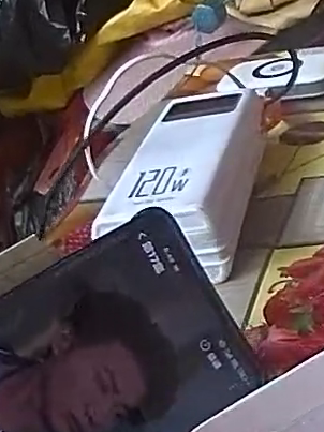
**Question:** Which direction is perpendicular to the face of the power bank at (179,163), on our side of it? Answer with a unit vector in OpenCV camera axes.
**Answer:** [-0.31, -0.84, -0.44]

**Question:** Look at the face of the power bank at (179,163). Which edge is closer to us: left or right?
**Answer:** right

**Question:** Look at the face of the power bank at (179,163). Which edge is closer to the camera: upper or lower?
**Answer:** lower

